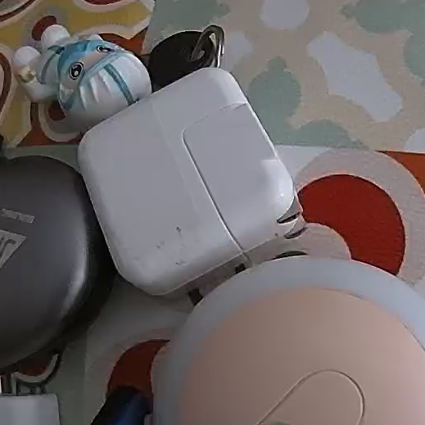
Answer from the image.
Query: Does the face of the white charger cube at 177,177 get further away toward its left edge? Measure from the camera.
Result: Yes.
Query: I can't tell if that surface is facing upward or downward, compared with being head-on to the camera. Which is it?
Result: Up.
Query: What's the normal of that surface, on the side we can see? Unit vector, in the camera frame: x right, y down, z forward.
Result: [-0.24, -0.31, -0.92]
